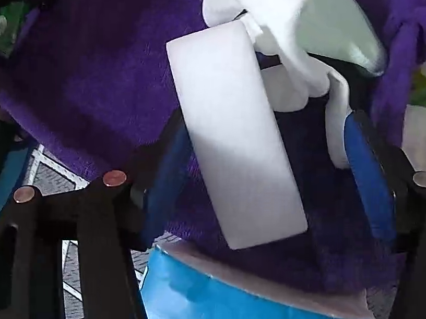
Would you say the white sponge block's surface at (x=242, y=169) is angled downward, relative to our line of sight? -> Yes.
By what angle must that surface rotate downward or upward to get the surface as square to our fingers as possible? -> Turn it down by 29°.
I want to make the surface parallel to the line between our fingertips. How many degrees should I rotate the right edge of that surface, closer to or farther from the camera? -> Turn it farther from the camera by 2°.
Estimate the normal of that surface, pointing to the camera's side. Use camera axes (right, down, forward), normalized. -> (-0.20, 0.14, -0.97)
